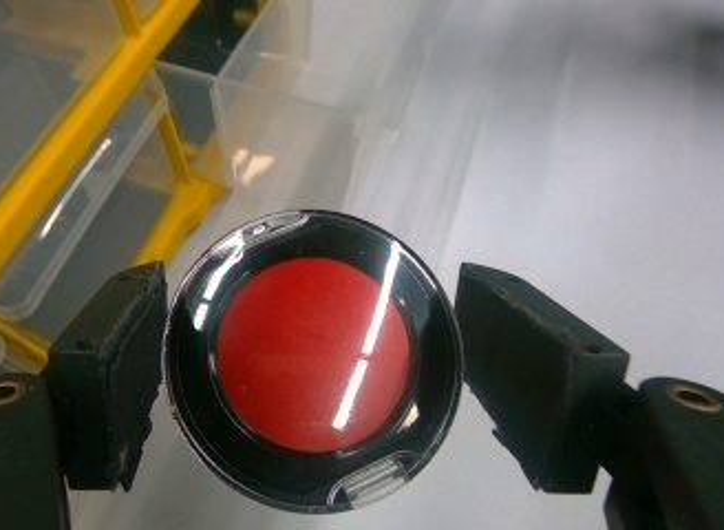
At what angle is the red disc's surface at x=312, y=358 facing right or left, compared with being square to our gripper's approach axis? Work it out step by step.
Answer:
Normal (right, down, forward): x=0.17, y=-0.32, z=-0.93
Fingers: x=-0.18, y=-0.30, z=0.94
Result: Left by 1 degree
